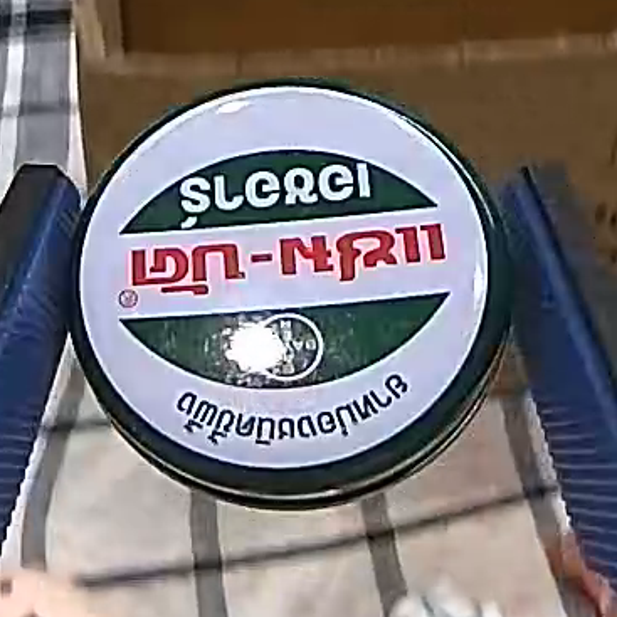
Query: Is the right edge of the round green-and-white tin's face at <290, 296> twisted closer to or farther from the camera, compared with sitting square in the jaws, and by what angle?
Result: closer to the camera by 6°
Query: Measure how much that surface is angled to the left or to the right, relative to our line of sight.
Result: to the left by 5°
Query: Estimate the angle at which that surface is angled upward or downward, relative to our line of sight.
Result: upward by 16°
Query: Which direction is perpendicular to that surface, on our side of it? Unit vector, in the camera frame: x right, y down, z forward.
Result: [-0.07, -0.27, -0.96]
